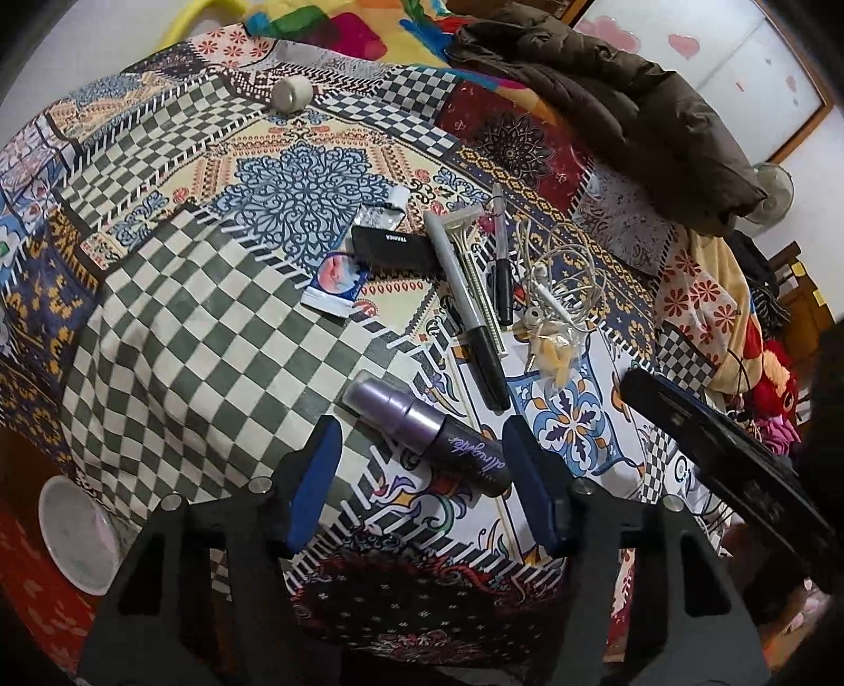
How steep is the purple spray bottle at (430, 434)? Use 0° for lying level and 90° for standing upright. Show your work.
Ends: right (513, 480); left (349, 384)
Axis, left to right (right, down, forward): (0.86, 0.51, -0.10)
Up: (0.34, -0.39, -0.85)
Result: 10 deg
